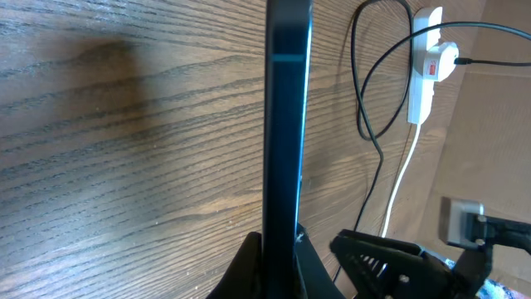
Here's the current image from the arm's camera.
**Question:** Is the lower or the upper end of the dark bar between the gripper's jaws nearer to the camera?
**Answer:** Upper

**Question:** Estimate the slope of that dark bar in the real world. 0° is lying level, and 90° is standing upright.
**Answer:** 2°

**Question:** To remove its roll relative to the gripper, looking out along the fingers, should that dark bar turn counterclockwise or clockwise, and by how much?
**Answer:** Turn it 1° CCW

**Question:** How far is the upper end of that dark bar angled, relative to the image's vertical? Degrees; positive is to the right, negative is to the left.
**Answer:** 3

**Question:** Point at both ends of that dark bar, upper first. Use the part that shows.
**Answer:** <290, 0> and <275, 298>

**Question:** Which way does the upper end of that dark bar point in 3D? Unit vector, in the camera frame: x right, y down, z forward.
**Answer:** [0.03, -0.96, -0.30]

